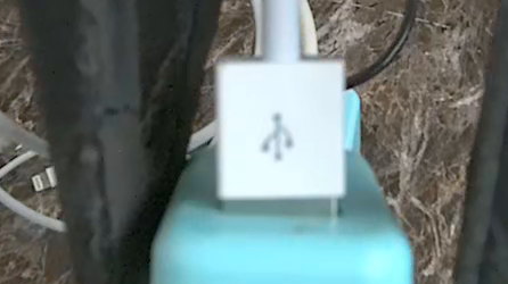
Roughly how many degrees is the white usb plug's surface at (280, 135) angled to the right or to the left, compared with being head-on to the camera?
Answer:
3 deg right
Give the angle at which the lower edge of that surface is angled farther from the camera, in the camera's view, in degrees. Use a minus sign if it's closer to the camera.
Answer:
8
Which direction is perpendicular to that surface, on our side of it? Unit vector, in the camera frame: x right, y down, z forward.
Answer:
(0.03, 0.14, -0.99)
